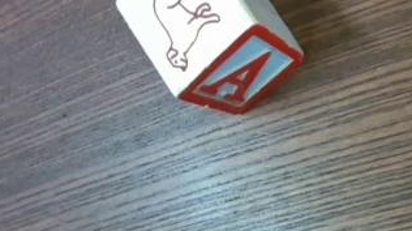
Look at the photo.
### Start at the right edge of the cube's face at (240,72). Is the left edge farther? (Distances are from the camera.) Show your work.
Normal (right, down, forward): x=0.44, y=0.77, z=-0.45
Result: Nope.

